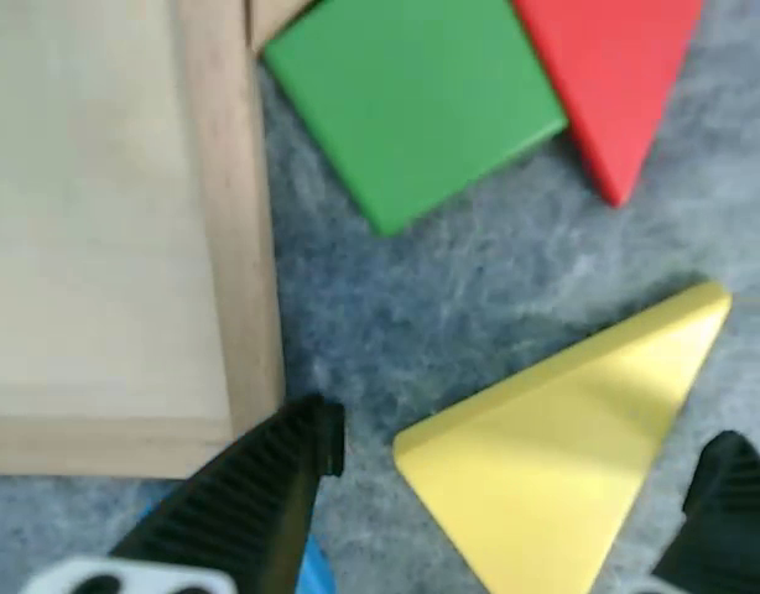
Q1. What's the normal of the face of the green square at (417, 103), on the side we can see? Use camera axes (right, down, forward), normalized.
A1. (-0.05, 0.35, -0.94)

